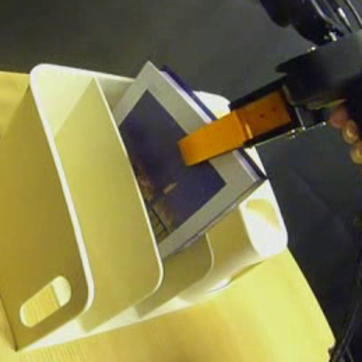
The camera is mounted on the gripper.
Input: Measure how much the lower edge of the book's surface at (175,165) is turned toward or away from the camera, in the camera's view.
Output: 4 degrees toward.
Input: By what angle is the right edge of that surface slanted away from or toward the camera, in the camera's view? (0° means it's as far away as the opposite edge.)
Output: 39 degrees toward.
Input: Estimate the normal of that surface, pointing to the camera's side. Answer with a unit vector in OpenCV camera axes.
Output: (-0.62, -0.03, -0.78)
